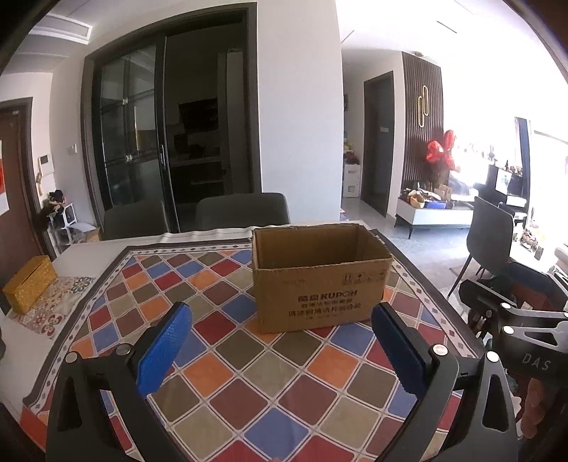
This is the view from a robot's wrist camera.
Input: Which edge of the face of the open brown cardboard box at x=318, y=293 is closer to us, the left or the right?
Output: the left edge
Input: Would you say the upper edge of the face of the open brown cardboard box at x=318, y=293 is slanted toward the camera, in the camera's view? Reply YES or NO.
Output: YES
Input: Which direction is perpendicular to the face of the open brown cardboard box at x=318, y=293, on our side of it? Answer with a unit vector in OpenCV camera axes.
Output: [0.10, 0.42, -0.90]
